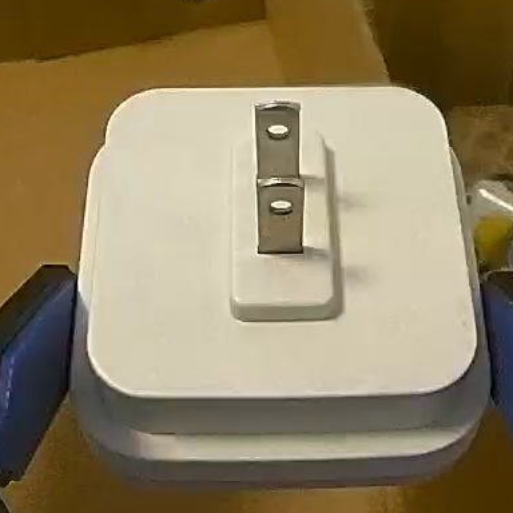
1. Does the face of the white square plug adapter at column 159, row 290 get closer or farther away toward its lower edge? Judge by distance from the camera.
Closer
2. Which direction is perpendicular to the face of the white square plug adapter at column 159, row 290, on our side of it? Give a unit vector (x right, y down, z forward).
[-0.04, -0.57, -0.82]
